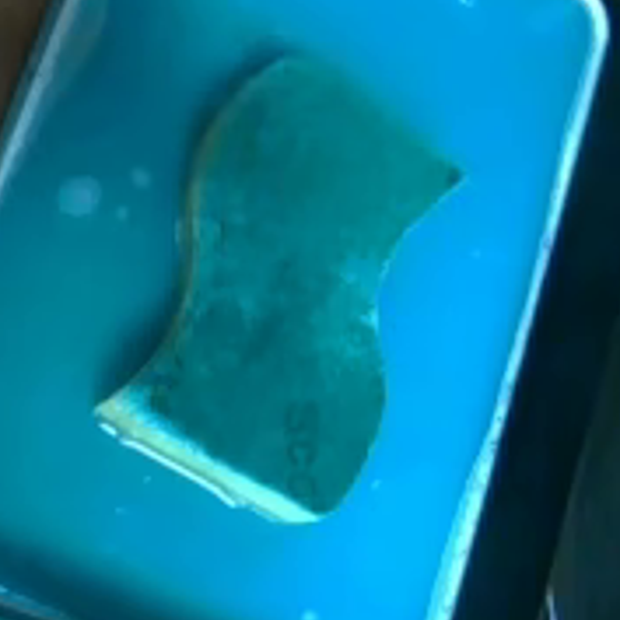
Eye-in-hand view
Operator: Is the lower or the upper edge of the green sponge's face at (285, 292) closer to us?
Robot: Lower
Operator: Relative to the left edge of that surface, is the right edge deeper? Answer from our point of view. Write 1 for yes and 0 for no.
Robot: 1
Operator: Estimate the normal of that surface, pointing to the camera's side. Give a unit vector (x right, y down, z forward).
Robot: [0.41, -0.19, -0.89]
